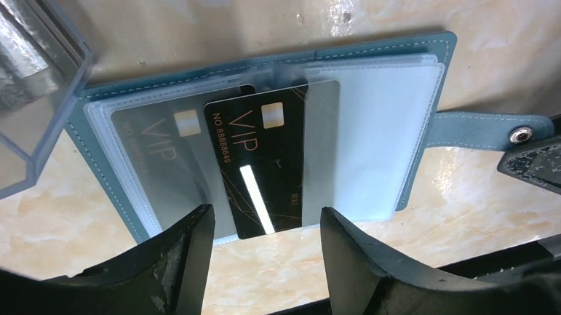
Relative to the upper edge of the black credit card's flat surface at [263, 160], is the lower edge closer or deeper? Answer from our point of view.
Deeper.
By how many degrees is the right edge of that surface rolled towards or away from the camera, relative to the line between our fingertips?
10° away.
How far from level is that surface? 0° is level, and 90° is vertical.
2°.
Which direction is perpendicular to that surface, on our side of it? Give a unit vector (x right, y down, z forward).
(0.21, 0.58, -0.79)
